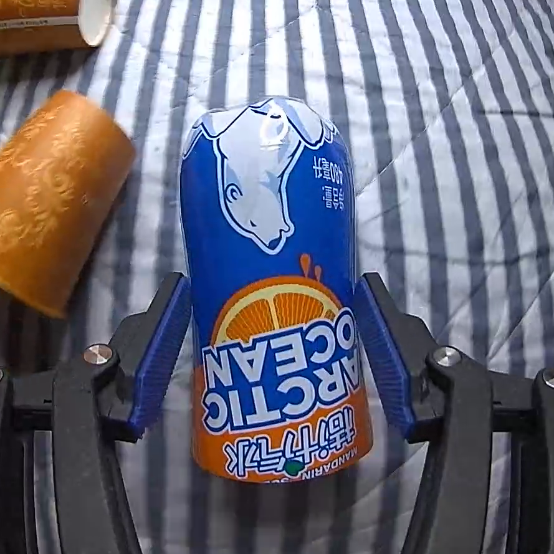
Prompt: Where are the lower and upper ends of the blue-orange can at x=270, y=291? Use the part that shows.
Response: x=284, y=481 and x=256, y=98

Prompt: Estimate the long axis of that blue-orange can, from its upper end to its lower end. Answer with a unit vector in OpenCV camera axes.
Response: x=0.08, y=0.99, z=-0.09

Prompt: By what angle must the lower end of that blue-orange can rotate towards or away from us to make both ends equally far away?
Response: Turn it away from us by 4°

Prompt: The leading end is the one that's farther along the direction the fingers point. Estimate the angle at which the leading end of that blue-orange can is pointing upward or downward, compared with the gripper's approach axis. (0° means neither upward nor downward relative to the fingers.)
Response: Upward by 56°

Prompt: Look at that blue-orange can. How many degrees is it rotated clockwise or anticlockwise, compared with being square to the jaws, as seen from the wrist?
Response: Anticlockwise by 5°

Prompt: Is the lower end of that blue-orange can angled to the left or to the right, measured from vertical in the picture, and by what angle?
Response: To the right by 4°

